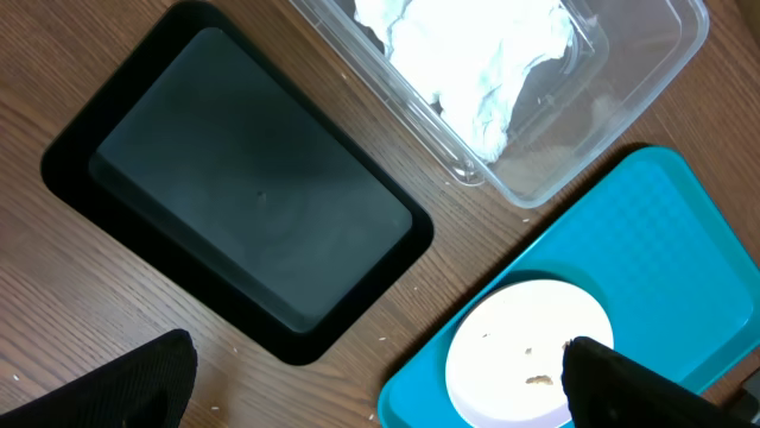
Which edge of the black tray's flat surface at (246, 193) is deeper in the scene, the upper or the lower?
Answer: the lower edge
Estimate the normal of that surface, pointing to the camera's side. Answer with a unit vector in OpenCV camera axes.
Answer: (0.13, 0.23, -0.96)
